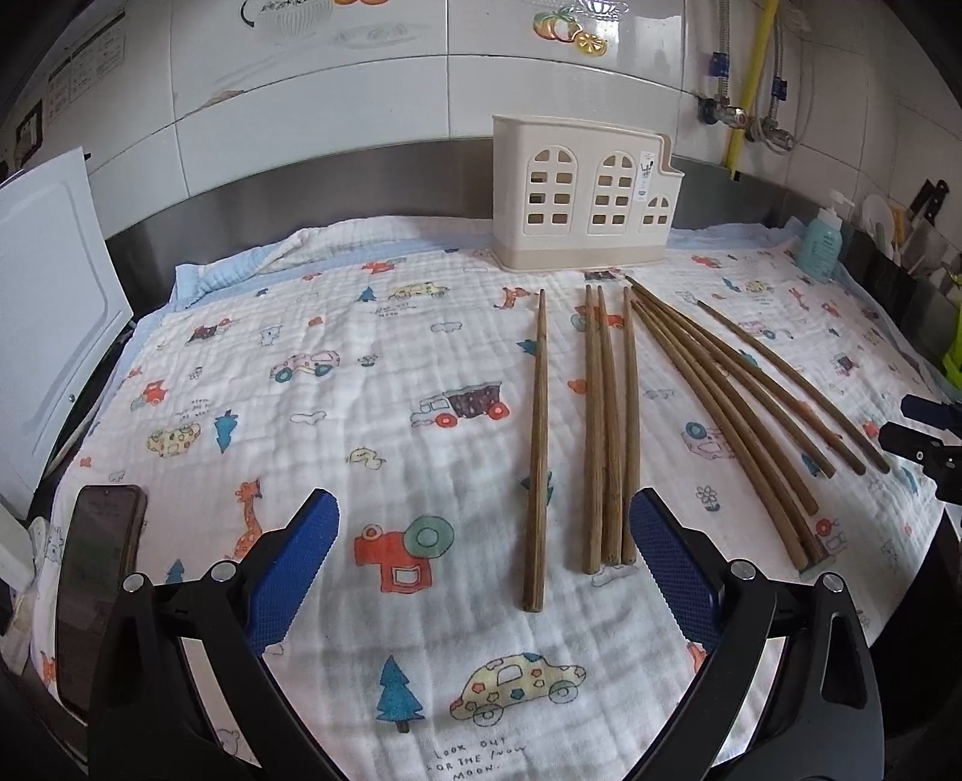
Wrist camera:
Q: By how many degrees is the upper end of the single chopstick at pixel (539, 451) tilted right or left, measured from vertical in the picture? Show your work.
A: Ends: upper (540, 289); lower (531, 612)
Result: Right by 2°.
